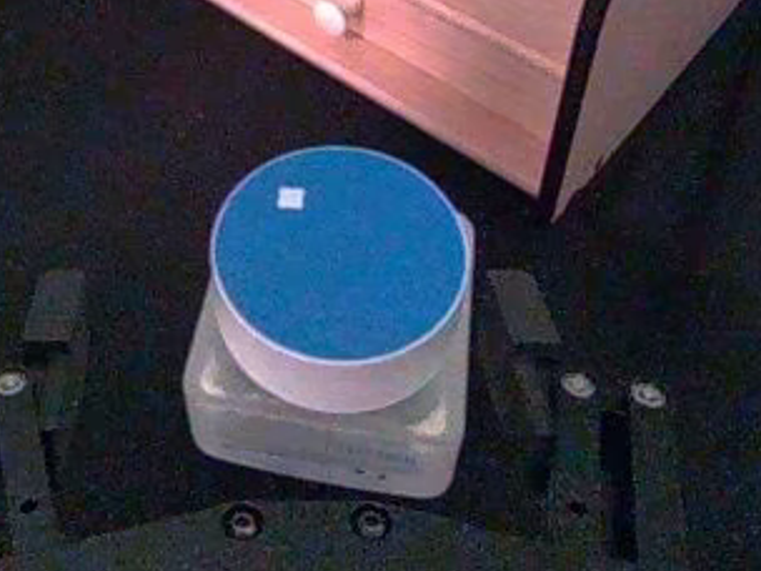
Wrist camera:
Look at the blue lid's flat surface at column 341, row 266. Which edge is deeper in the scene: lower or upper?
Upper.
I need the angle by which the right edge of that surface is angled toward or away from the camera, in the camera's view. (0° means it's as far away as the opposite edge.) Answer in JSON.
{"direction": "away", "degrees": 1}
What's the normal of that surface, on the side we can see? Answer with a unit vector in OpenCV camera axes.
x=0.05, y=-0.53, z=-0.84
